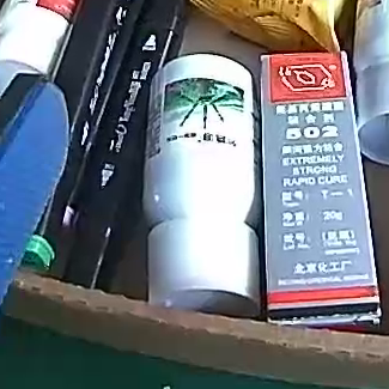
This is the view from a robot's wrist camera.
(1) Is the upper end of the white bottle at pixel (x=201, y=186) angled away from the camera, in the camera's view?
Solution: yep
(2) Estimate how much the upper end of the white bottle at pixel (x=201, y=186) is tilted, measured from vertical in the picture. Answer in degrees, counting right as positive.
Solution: -1
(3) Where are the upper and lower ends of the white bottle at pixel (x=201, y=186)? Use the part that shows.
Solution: (x=201, y=54) and (x=204, y=317)
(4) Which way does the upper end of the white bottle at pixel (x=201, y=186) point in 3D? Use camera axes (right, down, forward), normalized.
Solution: x=0.01, y=-0.89, z=0.46
